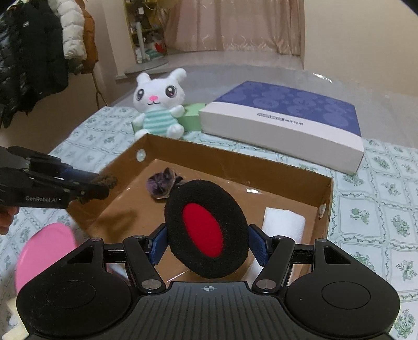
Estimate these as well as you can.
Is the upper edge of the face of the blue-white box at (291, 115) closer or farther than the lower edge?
farther
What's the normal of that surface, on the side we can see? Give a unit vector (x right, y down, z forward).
(-0.11, -0.75, -0.65)
